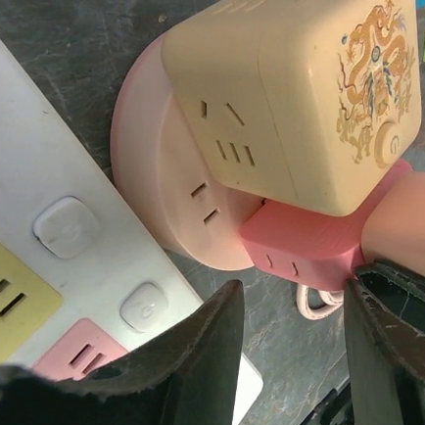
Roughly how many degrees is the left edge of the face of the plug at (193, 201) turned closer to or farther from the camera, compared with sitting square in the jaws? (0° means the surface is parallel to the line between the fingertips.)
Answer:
50 degrees closer to the camera
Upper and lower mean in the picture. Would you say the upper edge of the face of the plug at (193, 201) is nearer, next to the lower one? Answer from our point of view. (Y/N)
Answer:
Y
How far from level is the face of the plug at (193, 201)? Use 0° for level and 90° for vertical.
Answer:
3 degrees
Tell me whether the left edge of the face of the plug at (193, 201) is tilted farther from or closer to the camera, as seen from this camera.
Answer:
closer to the camera
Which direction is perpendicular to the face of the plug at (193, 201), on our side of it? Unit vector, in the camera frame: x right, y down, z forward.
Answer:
(0.65, 0.29, -0.70)
